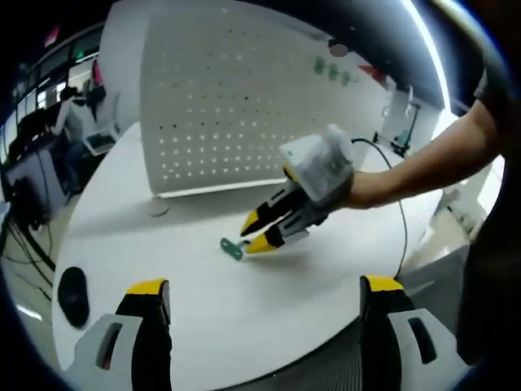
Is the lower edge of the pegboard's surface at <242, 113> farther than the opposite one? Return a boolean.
True
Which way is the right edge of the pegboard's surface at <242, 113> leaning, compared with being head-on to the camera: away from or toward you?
Away from me
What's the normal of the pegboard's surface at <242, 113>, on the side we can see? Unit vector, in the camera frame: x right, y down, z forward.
[0.43, 0.59, -0.68]
